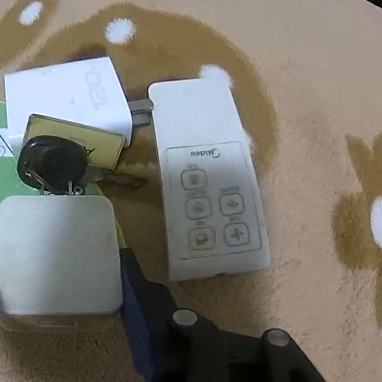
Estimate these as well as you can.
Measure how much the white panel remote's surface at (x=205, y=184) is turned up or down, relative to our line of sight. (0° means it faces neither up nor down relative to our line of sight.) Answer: Up by 24°.
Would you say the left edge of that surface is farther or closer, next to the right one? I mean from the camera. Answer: Closer.
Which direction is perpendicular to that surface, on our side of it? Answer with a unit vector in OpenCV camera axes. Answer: x=0.11, y=-0.38, z=-0.92
